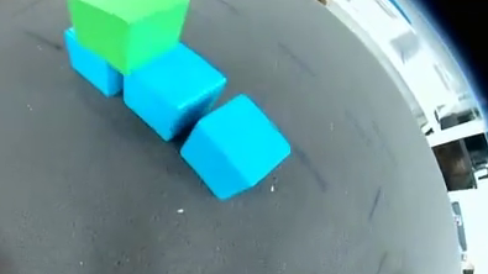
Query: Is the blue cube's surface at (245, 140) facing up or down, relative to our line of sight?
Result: up
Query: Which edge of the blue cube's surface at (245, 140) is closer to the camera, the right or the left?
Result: left
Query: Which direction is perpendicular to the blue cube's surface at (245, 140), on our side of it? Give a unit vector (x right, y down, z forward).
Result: (0.46, -0.39, -0.80)
